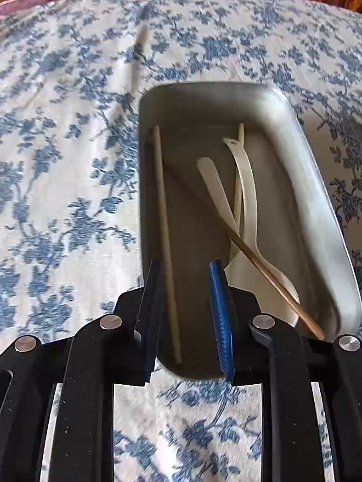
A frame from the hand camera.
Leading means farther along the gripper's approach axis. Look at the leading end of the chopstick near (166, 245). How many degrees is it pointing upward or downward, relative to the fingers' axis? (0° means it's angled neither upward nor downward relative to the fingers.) up by 50 degrees
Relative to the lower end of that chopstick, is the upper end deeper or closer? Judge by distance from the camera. deeper
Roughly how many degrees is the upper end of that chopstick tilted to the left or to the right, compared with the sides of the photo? left by 6 degrees
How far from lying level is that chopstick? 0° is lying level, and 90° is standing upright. 5 degrees
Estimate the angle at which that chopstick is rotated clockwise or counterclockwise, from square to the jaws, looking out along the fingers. CCW by 9 degrees
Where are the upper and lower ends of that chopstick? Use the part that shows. (156, 125) and (179, 363)
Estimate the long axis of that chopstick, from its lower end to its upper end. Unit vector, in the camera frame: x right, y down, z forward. [-0.11, -0.96, 0.27]
